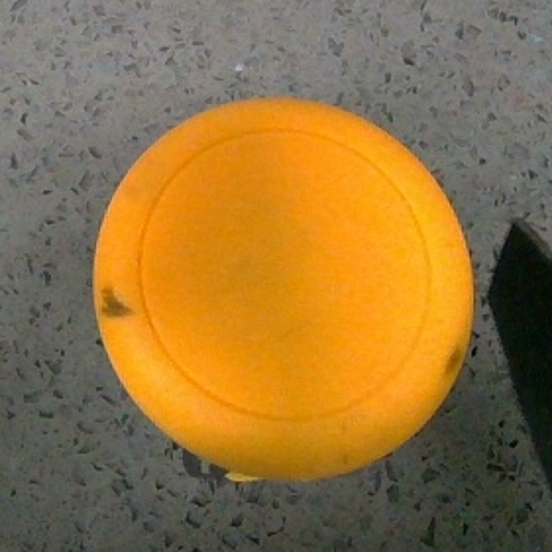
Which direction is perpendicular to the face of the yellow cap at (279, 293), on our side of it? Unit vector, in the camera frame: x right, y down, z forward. [0.08, -0.20, -0.98]
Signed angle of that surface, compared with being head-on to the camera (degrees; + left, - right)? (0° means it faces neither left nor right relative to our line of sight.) -5
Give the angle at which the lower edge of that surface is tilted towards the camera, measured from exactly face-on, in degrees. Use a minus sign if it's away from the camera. 10
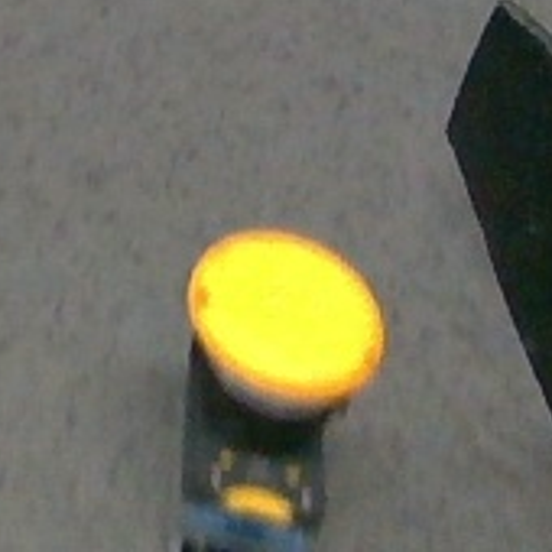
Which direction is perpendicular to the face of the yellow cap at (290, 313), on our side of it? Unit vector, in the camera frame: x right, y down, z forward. [0.23, -0.59, -0.77]
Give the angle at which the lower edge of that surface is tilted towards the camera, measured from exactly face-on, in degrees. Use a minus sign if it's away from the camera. 36
